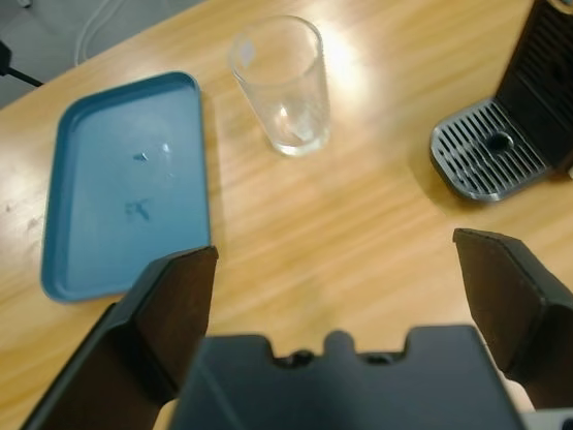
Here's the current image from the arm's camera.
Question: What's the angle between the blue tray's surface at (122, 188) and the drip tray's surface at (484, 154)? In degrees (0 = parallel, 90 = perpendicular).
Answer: 0°

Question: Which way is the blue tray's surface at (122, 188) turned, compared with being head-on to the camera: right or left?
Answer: Left

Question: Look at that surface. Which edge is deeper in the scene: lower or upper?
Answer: Upper

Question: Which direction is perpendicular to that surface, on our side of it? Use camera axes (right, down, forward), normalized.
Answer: [-0.27, -0.42, -0.87]

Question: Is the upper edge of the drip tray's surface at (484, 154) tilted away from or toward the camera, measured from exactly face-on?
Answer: Away

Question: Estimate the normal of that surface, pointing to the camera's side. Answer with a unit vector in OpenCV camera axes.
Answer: [-0.27, -0.41, -0.87]

